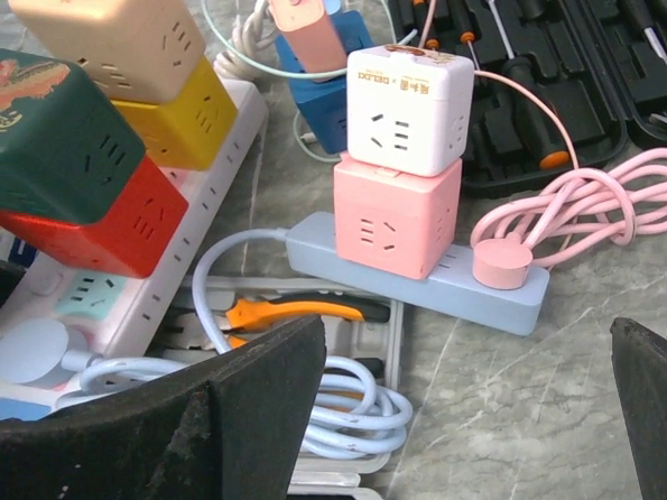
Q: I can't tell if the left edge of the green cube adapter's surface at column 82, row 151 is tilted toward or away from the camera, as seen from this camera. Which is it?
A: toward the camera
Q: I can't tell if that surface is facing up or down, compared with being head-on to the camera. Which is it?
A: down
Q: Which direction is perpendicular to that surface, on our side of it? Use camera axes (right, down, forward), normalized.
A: (0.91, 0.25, -0.34)
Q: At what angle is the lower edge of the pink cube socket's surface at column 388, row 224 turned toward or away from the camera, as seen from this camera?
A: away from the camera by 28 deg
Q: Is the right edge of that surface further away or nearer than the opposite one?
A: nearer
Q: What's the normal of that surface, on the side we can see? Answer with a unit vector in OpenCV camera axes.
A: (-0.51, 0.46, -0.72)
